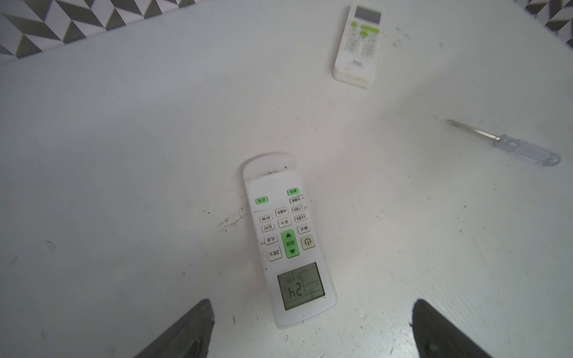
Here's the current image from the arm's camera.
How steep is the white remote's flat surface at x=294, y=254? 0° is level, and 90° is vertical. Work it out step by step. Normal (right, down, forward): x=0.00, y=-0.41, z=-0.91
Up: x=0.00, y=-0.41, z=-0.91
Result: 0 degrees
